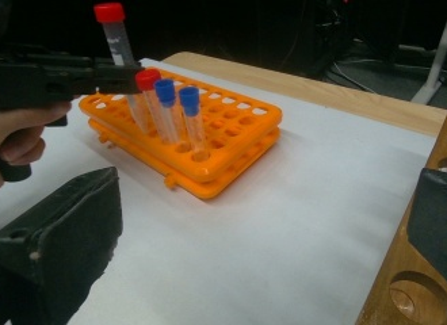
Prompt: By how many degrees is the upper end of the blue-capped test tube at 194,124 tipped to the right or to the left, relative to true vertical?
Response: Right by 2 degrees.

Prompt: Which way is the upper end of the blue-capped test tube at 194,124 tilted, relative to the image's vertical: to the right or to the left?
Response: Left.

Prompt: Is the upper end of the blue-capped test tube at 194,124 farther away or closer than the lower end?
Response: Closer.

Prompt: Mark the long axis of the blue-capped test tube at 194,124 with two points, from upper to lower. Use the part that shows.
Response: 187,87 and 201,160

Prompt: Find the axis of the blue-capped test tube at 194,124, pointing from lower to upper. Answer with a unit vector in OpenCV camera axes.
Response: [-0.09, -0.72, -0.68]

